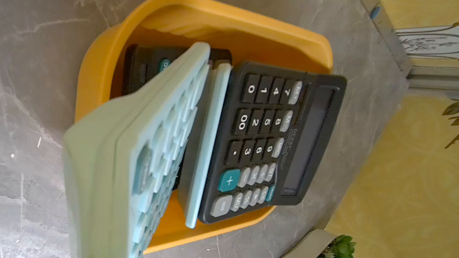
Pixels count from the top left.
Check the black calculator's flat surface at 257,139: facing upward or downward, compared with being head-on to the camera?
Downward
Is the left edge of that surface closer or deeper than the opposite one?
Closer
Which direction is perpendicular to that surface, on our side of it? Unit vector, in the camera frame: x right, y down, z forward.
x=0.82, y=0.17, z=-0.55
